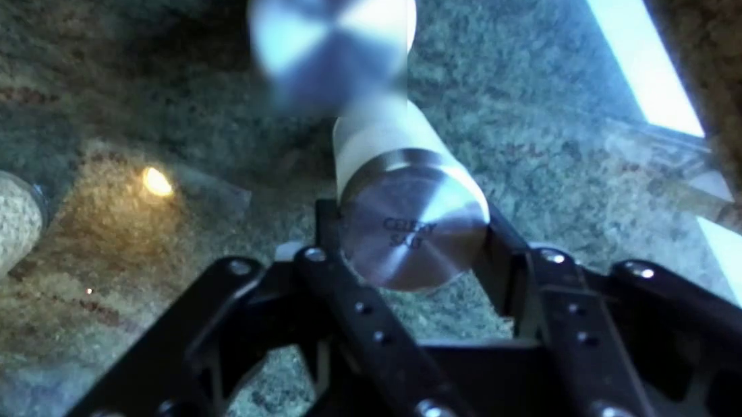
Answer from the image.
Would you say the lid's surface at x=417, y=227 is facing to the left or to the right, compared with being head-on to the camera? To the right
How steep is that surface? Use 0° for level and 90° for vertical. 6 deg
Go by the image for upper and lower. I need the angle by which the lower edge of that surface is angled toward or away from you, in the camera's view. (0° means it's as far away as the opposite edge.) Away from me by 25 deg
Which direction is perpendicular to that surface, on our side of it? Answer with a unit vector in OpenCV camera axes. (0.08, 0.39, -0.92)
